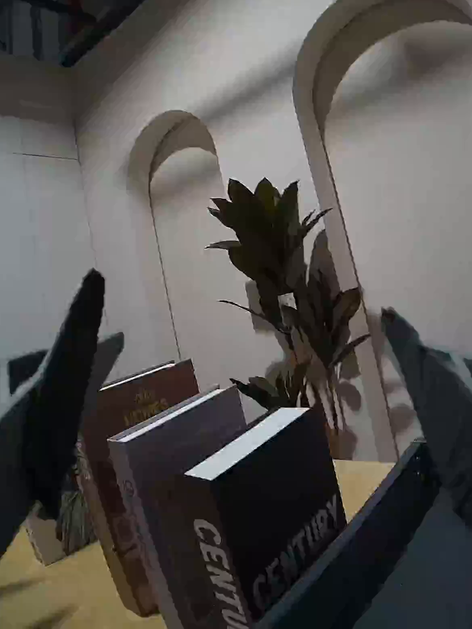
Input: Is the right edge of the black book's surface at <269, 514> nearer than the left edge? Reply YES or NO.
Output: NO
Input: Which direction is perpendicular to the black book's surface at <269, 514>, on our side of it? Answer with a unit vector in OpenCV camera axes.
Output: x=0.72, y=-0.13, z=-0.68
